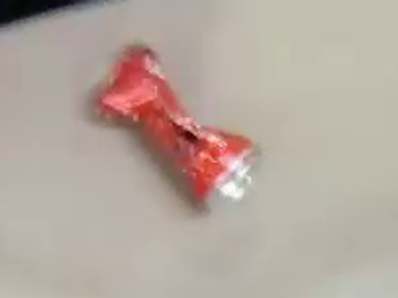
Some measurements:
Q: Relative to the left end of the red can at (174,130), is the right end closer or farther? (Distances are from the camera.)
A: Closer.
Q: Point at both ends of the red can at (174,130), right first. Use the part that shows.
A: (242,196) and (106,66)
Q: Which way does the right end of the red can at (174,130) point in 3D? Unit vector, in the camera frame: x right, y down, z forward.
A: x=0.68, y=0.66, z=-0.32
